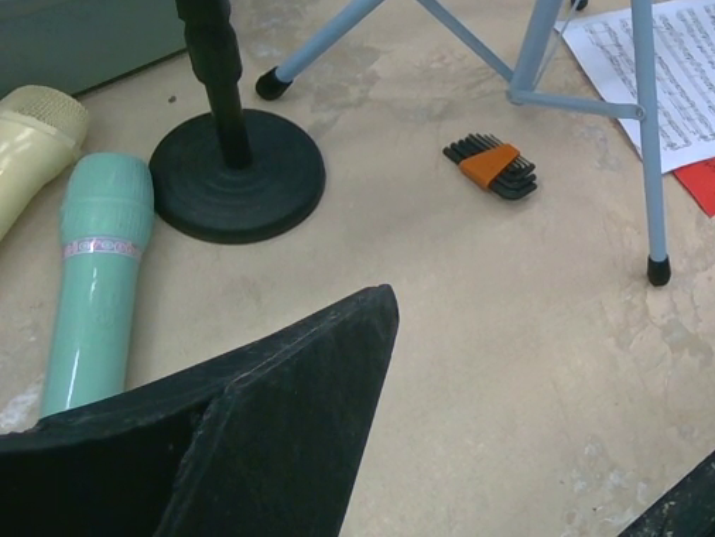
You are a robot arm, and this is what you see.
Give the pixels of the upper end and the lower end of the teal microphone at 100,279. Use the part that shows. 115,153 and 83,412
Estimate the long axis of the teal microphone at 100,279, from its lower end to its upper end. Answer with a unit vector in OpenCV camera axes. x=-0.07, y=-0.93, z=0.35
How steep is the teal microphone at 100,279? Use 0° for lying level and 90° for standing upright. 5°
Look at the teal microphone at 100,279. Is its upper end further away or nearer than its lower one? further away
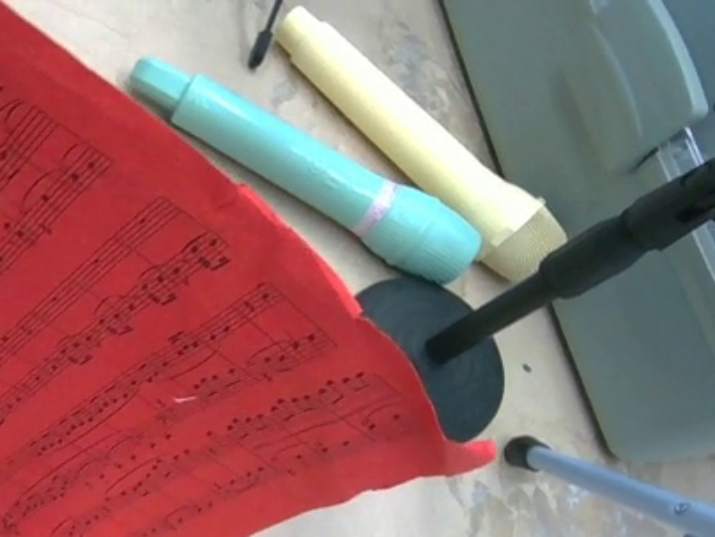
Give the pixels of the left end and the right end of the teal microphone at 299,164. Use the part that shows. 134,68 and 469,265
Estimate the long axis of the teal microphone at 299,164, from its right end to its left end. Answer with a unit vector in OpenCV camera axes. x=-0.83, y=-0.53, z=-0.18
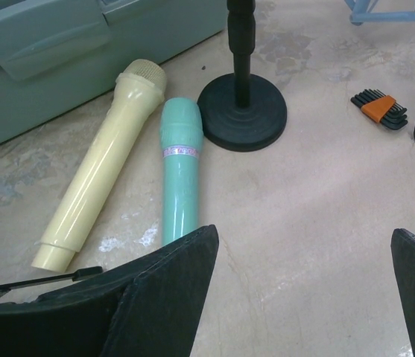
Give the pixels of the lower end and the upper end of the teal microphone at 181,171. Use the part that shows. 179,244 and 182,97
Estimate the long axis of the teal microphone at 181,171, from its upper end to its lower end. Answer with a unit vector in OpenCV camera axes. x=0.01, y=0.95, z=-0.32
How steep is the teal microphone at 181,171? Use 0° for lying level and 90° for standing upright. 5°
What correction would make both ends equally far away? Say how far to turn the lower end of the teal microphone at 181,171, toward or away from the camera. turn it 21° away from the camera
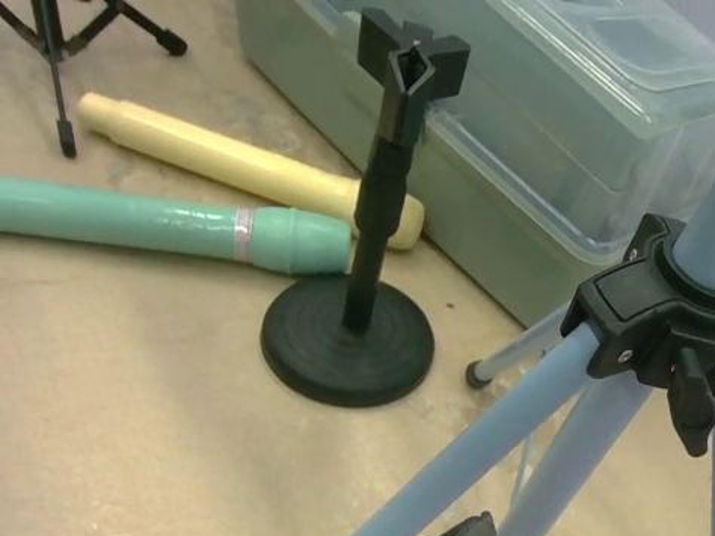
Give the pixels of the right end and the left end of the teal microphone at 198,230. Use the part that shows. 349,252 and 0,200
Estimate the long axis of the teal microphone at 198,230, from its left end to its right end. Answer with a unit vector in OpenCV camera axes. x=0.99, y=0.12, z=0.02
